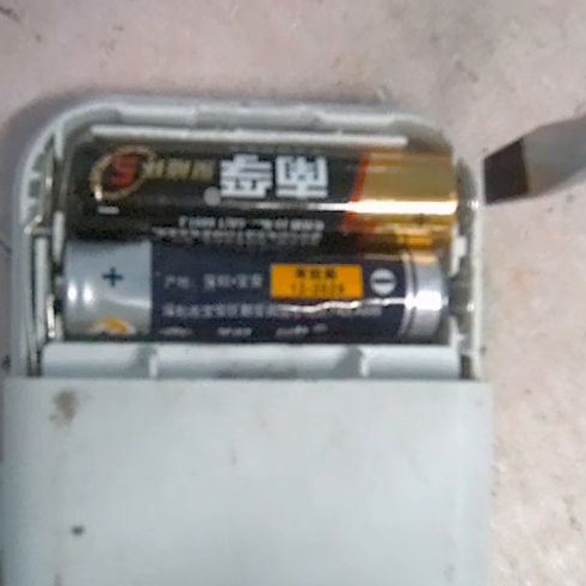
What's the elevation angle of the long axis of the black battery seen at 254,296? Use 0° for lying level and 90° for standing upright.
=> 2 degrees.
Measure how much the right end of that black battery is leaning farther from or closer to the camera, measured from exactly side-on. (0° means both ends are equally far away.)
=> Farther from the camera by 6 degrees.
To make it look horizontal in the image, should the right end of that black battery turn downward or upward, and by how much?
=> Turn it upward by 2 degrees.
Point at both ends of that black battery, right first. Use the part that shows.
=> 448,303 and 61,290
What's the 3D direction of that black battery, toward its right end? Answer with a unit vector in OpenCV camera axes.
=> [0.99, 0.04, 0.15]
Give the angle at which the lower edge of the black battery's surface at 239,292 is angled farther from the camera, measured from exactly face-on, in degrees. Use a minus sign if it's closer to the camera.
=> -6
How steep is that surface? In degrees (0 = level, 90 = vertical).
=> 2 degrees.
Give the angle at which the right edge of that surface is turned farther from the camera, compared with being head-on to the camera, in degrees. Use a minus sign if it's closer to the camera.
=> 5
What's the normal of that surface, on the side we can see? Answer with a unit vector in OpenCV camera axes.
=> [0.15, -0.10, -0.98]
